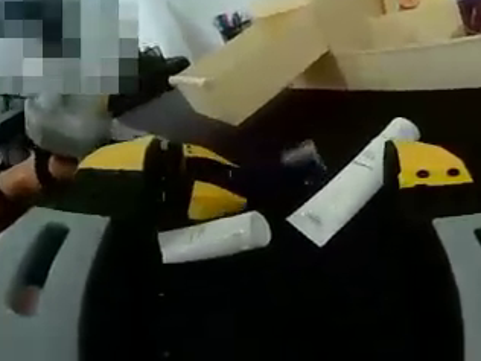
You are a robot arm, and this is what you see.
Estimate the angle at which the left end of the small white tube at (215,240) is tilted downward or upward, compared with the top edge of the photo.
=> 11° down.
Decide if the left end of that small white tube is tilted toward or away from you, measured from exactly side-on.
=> Away.
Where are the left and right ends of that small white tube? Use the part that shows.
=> (160,248) and (269,227)
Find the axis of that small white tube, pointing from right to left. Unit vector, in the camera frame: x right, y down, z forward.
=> (-0.85, 0.31, 0.43)
